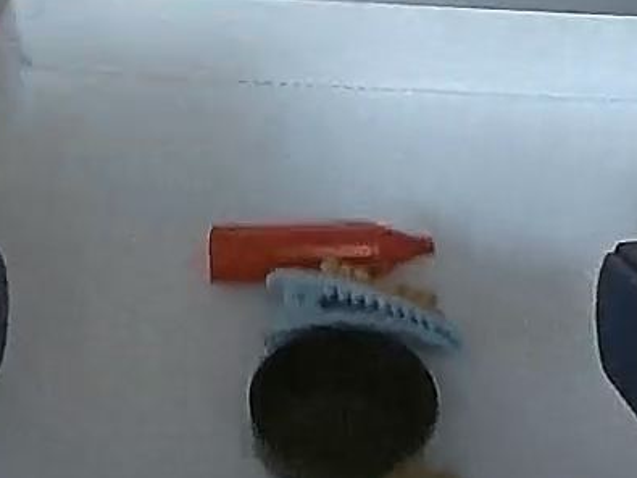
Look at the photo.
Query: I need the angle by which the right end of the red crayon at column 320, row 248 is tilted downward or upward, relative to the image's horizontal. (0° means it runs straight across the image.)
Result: 0°
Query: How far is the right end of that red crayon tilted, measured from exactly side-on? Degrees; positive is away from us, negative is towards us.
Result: 4
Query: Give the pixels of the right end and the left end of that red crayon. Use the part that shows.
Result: column 433, row 246 and column 208, row 248
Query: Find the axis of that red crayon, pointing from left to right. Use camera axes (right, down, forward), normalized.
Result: [1.00, -0.01, 0.07]
